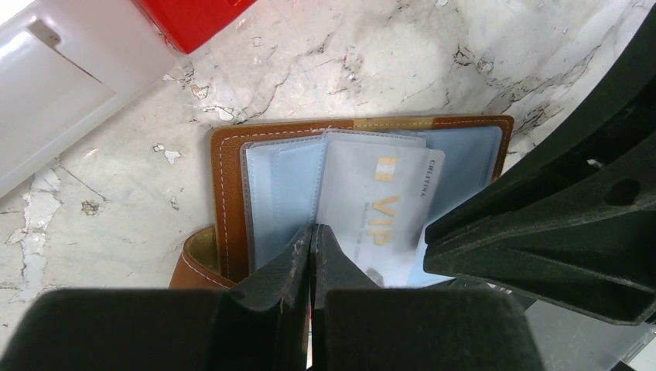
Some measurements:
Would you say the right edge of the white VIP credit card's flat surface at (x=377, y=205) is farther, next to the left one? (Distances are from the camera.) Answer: yes
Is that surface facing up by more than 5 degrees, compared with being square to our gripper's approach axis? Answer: yes
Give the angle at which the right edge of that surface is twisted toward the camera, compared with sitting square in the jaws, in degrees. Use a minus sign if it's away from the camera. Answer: -18
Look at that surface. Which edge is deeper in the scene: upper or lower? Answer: lower
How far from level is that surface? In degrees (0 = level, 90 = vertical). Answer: 9 degrees
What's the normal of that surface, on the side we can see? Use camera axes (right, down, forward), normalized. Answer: x=0.30, y=0.36, z=-0.88
